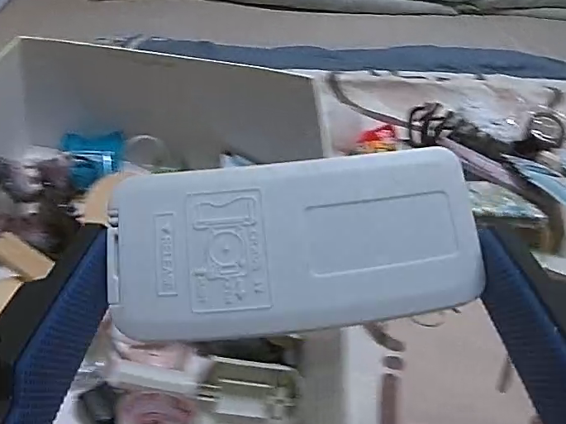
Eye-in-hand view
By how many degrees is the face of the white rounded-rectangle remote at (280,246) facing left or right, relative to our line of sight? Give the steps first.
Normal (right, down, forward): [-0.01, -0.23, -0.97]
Result: 1 deg left.
